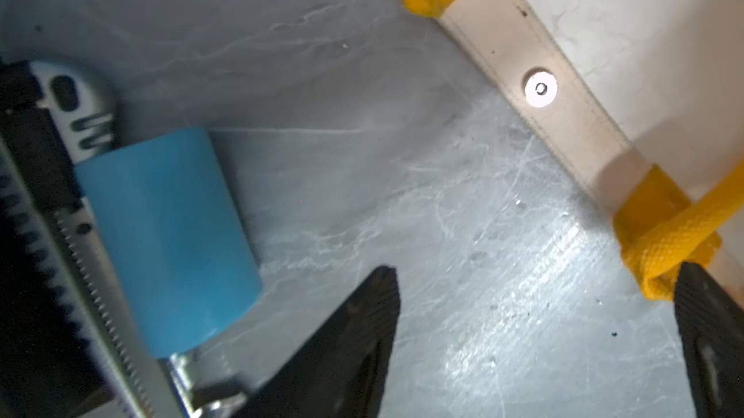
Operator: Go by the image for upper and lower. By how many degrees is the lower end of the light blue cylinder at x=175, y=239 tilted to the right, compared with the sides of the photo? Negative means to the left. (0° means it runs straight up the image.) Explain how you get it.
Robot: Ends: lower x=213, y=336; upper x=136, y=143
Result: 22
